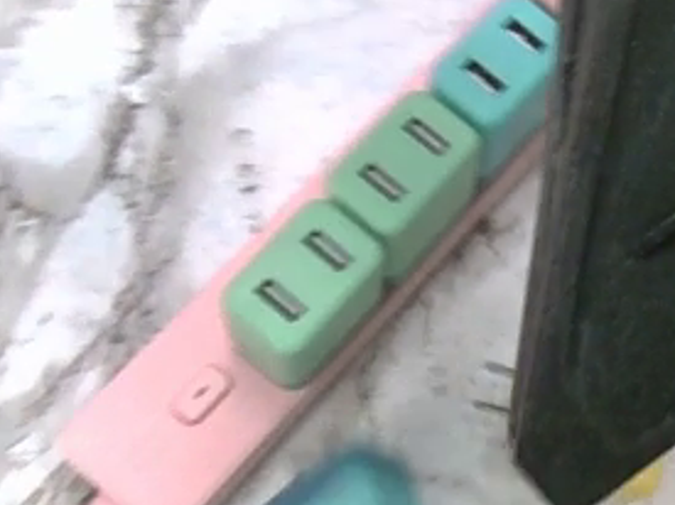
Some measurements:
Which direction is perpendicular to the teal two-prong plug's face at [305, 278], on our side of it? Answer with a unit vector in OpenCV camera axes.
[0.01, -0.32, -0.95]
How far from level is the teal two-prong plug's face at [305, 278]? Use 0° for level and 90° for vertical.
3 degrees.
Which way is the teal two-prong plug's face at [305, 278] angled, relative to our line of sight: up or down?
Up.
